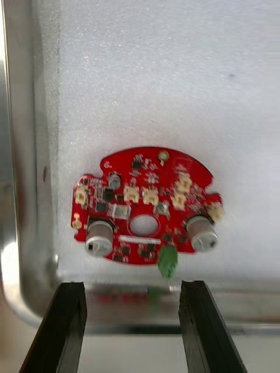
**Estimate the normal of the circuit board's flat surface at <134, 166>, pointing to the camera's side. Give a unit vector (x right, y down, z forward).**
(0.07, 0.50, -0.86)

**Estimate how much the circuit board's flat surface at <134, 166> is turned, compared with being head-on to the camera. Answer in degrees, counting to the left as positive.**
-3

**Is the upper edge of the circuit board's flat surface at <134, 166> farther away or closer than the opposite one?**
Closer.

